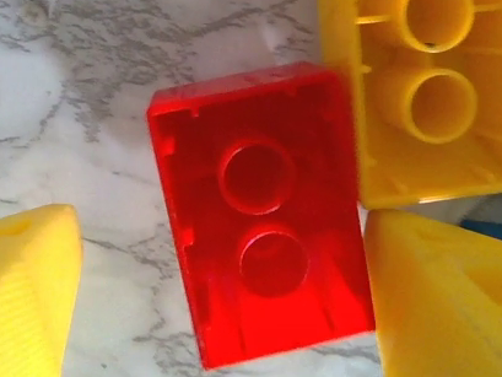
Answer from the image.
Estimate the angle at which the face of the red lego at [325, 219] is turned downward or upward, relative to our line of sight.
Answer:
23° downward
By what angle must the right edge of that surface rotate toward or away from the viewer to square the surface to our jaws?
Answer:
Turn it 4° toward the viewer
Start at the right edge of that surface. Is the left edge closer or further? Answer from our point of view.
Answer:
Closer
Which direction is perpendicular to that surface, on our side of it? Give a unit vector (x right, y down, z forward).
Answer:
x=0.12, y=0.33, z=-0.94
